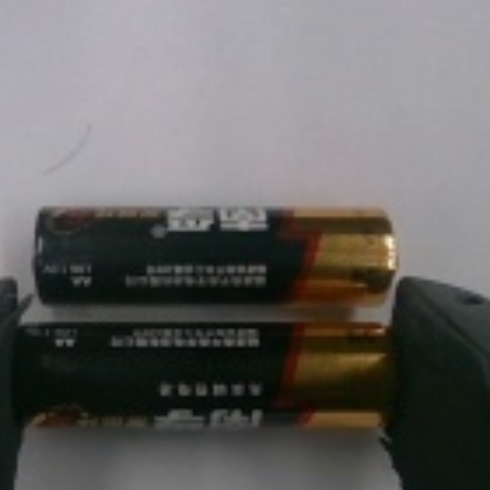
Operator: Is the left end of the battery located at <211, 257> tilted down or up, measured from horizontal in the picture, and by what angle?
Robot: up by 1°
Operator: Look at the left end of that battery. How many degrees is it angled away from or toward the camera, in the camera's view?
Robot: toward by 5°
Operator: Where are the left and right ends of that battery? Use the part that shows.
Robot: <36, 254> and <394, 260>
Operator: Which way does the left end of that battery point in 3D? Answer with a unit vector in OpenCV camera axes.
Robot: [-0.99, -0.02, -0.13]
